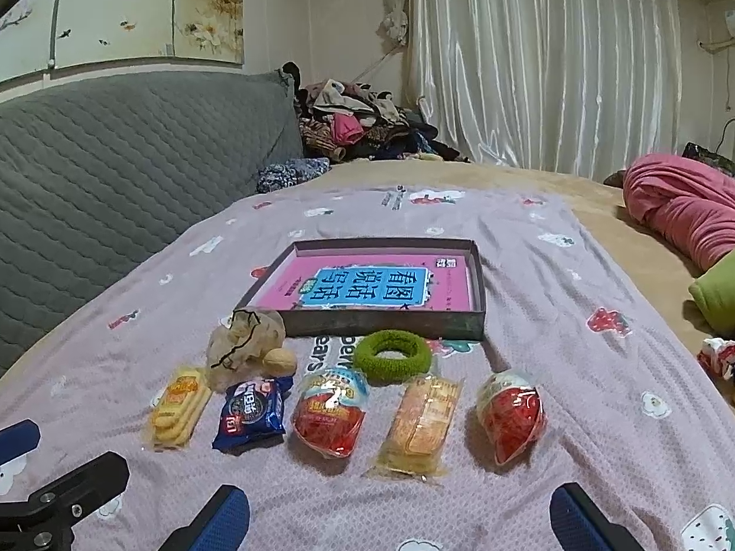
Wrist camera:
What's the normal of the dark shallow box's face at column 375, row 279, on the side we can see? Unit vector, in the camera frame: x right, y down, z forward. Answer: x=-0.10, y=-0.89, z=-0.45
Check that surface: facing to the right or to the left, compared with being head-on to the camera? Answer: left
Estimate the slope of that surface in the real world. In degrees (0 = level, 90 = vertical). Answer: 2°
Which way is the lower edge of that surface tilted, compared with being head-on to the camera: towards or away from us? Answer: towards
